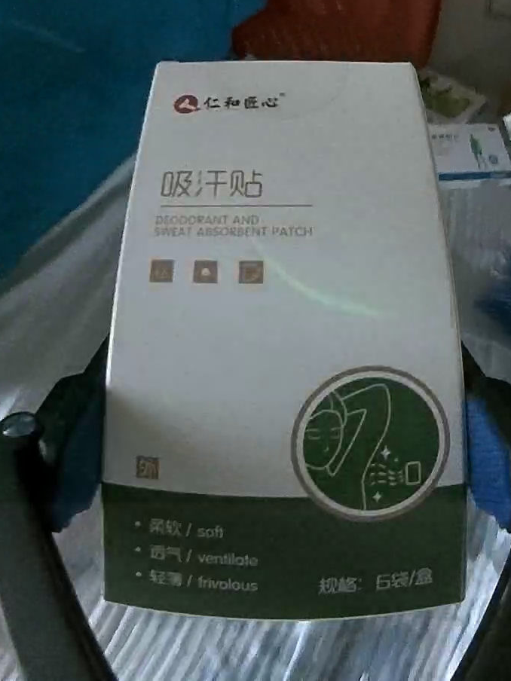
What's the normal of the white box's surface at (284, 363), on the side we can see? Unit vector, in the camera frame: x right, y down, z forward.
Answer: (-0.05, -0.20, -0.98)
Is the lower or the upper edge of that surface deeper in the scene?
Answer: The upper edge
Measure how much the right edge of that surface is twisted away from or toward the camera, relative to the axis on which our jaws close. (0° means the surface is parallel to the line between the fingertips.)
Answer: Toward the camera by 1°
